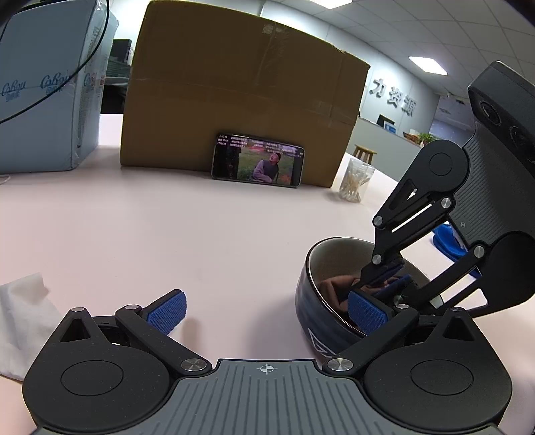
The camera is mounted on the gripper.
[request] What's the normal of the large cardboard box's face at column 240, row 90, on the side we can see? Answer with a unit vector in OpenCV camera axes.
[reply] x=0.33, y=0.48, z=-0.81
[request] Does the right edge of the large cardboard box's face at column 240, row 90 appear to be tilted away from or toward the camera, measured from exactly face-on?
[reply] Away.
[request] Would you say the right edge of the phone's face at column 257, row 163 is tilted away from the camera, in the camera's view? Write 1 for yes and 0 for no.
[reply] 1
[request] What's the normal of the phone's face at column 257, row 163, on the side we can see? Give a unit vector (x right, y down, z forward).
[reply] x=0.38, y=0.23, z=-0.89
